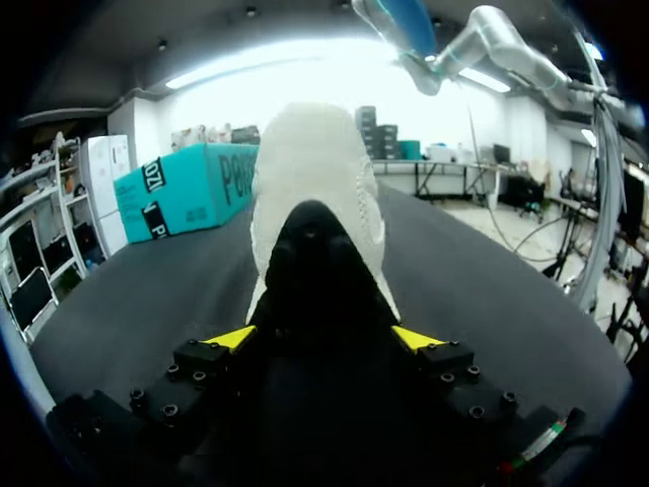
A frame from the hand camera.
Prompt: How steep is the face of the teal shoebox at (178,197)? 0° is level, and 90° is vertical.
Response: 89°

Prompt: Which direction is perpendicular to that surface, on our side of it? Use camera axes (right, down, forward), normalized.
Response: x=0.06, y=0.42, z=-0.91

